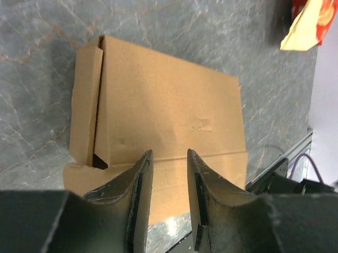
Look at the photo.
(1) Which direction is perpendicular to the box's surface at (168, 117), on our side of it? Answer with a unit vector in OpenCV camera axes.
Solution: x=0.64, y=-0.08, z=-0.76
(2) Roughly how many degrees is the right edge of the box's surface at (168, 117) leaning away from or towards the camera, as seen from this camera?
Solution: away from the camera by 40 degrees
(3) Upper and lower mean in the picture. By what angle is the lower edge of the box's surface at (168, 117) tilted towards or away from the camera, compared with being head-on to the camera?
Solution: towards the camera by 8 degrees
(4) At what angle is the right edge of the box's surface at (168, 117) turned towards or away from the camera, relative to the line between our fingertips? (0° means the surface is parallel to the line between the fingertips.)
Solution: away from the camera by 41 degrees
